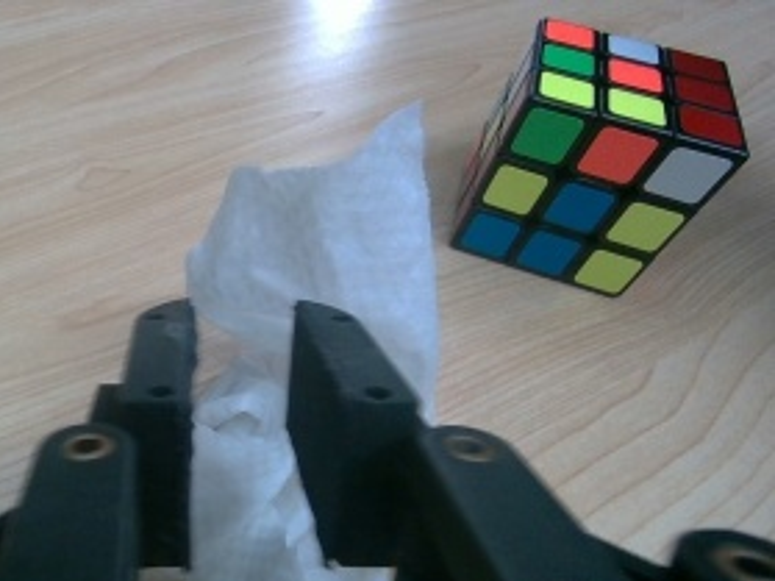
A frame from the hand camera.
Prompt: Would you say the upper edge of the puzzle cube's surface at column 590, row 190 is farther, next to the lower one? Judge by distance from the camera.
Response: No.

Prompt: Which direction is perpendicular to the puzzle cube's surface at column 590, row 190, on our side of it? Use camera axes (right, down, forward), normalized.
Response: (-0.15, 0.64, -0.76)

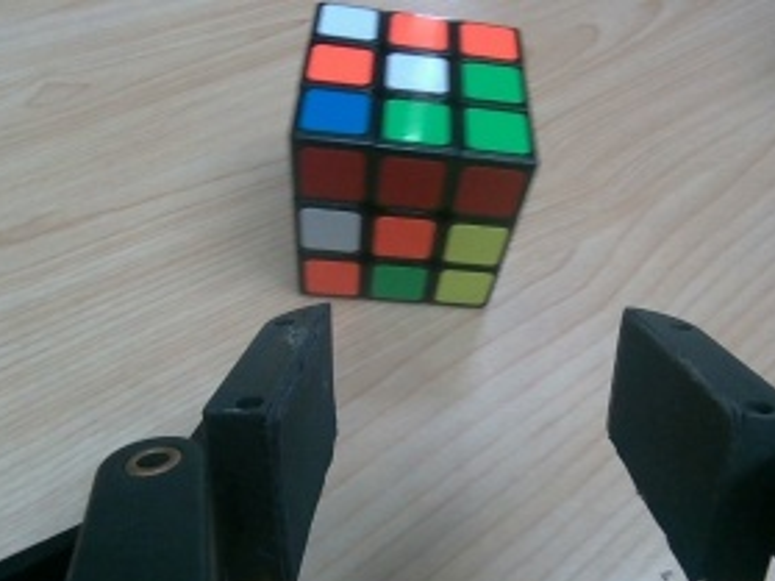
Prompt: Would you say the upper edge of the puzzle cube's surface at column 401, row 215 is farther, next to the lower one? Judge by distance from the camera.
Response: No.

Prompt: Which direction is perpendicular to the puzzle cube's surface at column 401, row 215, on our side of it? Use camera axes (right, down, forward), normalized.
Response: (-0.04, 0.78, -0.63)

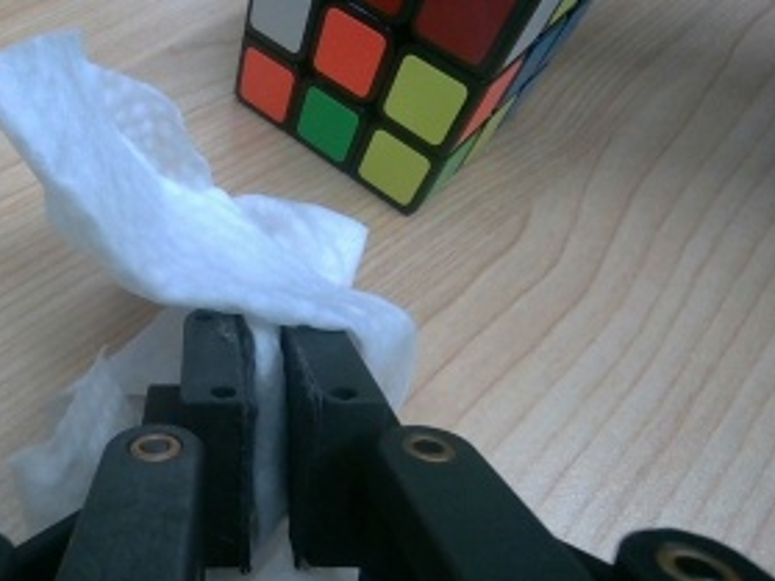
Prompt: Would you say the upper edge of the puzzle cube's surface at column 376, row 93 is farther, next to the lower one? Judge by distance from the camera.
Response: No.

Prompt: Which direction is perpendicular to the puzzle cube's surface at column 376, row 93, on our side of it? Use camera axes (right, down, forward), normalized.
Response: (-0.47, 0.56, -0.69)

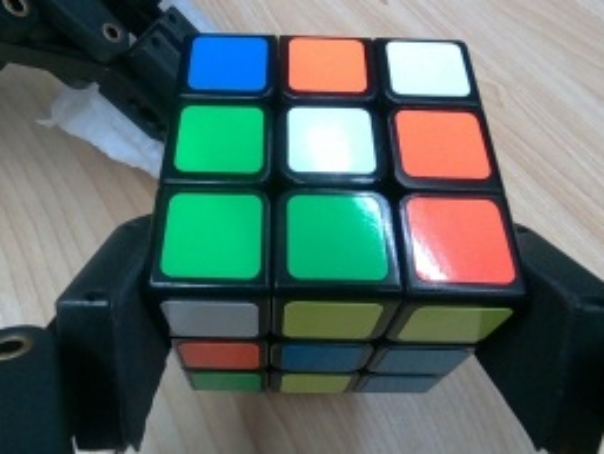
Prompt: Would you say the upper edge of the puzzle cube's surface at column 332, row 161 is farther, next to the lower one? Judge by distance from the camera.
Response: Yes.

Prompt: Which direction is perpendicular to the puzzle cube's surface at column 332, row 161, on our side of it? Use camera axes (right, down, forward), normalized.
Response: (0.07, -0.49, -0.87)

